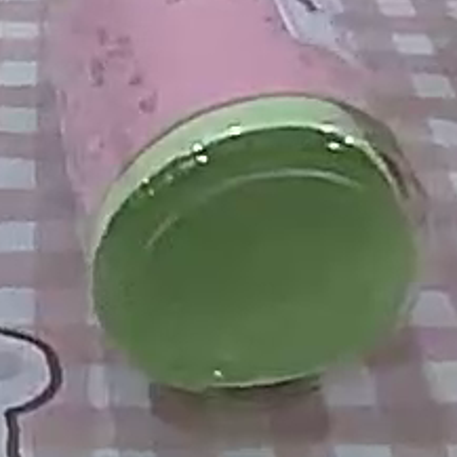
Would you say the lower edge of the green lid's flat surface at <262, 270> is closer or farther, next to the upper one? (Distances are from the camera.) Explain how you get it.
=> Normal (right, down, forward): [0.19, 0.57, -0.80]
Result: farther
